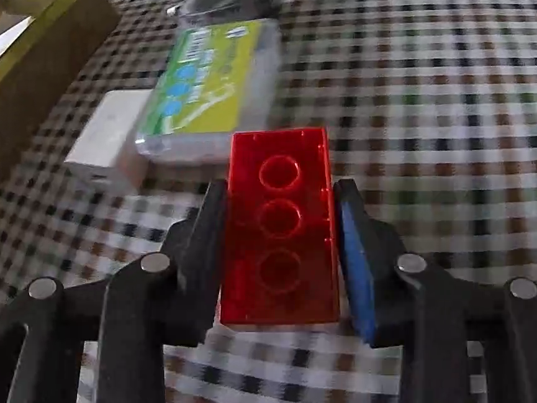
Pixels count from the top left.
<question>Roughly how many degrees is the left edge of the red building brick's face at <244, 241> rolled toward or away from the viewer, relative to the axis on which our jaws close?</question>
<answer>away by 3°</answer>
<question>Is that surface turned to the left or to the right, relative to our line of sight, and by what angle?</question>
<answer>left by 8°</answer>
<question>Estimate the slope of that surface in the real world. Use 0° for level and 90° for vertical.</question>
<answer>13°</answer>
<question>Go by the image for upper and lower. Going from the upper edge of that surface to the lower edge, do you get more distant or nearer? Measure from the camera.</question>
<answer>nearer</answer>
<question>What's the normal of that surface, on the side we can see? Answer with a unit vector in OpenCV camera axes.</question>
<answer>[-0.07, -0.34, -0.94]</answer>
